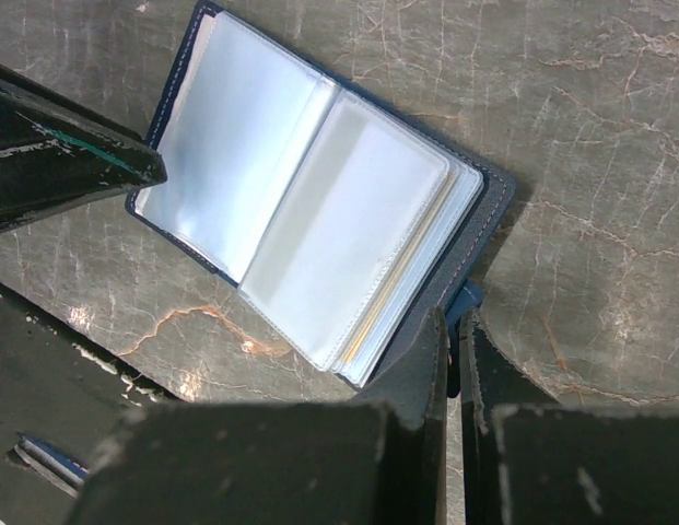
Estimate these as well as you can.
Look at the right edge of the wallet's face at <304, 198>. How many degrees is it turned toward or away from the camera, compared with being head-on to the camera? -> 37° toward
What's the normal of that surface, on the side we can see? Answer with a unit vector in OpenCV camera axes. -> (-0.55, 0.04, -0.83)
